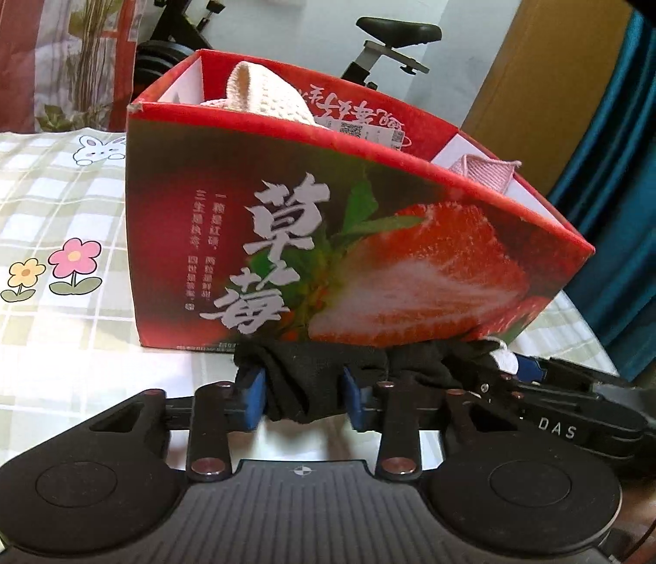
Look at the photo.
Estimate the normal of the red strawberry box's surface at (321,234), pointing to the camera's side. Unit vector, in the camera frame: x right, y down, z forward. x=0.22, y=0.70, z=-0.68
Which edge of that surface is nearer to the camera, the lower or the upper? the upper edge
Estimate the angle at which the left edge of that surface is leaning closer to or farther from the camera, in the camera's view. 15 degrees closer to the camera
